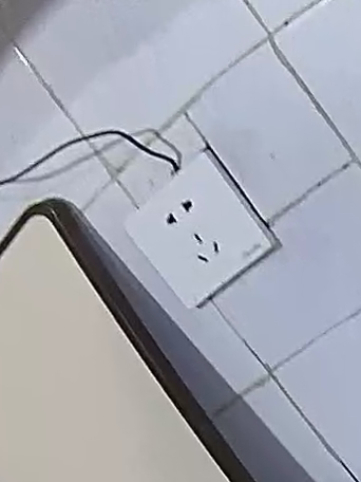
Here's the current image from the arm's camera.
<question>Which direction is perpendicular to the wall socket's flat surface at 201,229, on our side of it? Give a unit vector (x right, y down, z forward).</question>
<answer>[-0.47, 0.31, -0.83]</answer>
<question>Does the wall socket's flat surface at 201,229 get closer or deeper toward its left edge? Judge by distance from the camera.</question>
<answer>deeper</answer>
